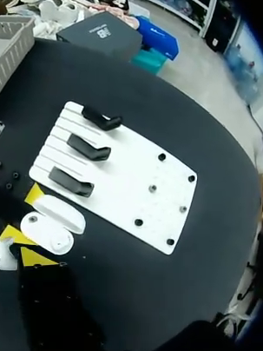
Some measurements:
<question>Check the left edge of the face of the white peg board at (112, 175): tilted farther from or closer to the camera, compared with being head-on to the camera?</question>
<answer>Closer</answer>
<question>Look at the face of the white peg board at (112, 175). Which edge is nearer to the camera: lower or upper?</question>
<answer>Lower</answer>
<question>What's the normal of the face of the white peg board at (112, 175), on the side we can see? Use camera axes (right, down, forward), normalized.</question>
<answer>[0.36, -0.19, -0.91]</answer>
